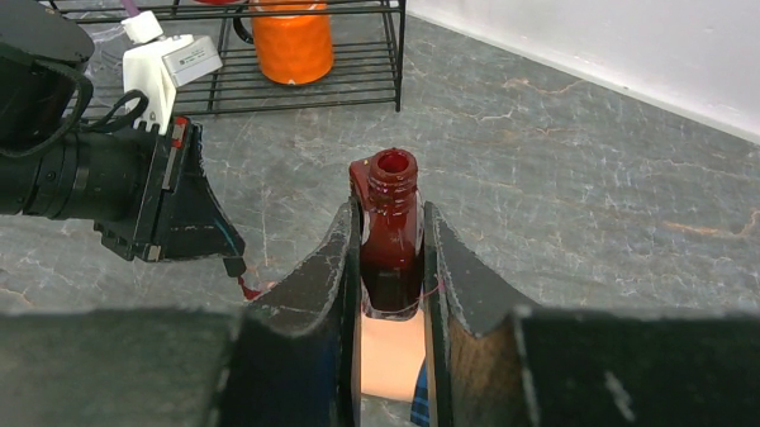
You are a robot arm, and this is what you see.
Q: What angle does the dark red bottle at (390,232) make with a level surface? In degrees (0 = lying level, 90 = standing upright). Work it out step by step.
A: Ends: lower (393,319); upper (387,149)
Axis, upper to lower (right, down, forward): x=0.04, y=0.97, z=0.25
Up: x=0.01, y=-0.51, z=-0.86
Result: 45 degrees
